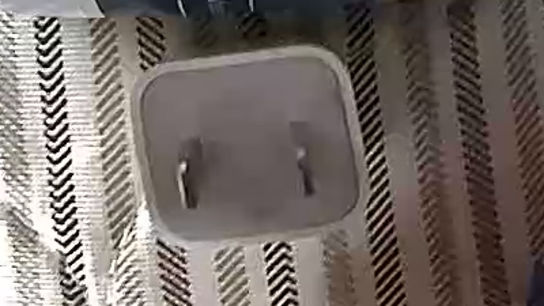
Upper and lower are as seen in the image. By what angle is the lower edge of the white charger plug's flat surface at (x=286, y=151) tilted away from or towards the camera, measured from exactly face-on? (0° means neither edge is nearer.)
13 deg away from the camera
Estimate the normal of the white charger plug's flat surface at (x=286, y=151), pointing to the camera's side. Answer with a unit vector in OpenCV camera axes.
[0.00, 0.22, -0.98]
